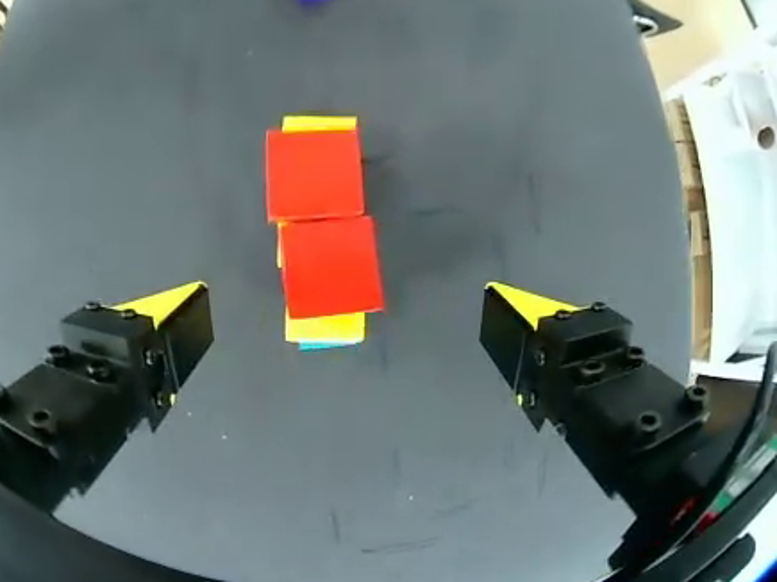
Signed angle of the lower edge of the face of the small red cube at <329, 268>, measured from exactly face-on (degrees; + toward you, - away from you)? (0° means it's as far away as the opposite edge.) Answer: -1
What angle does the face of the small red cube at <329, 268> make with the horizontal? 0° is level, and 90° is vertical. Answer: 2°
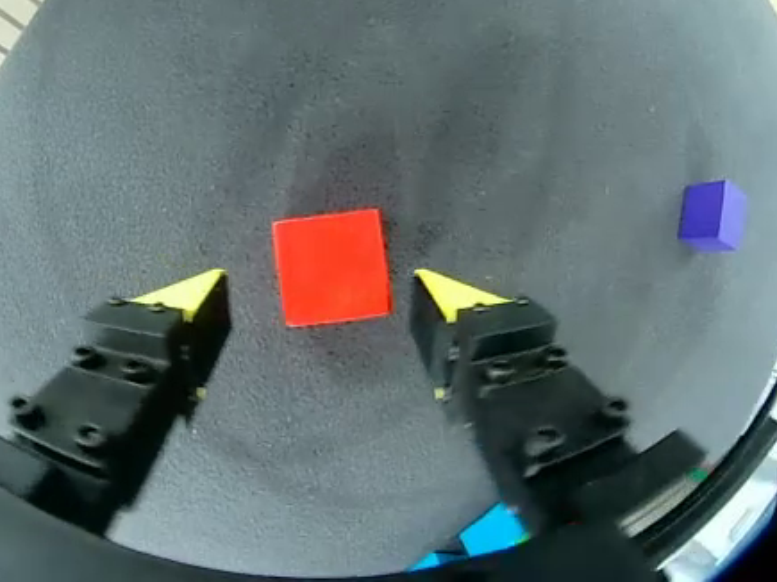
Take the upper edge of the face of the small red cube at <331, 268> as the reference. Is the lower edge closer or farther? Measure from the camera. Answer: farther
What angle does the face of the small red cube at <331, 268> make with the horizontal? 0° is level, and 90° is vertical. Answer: 0°
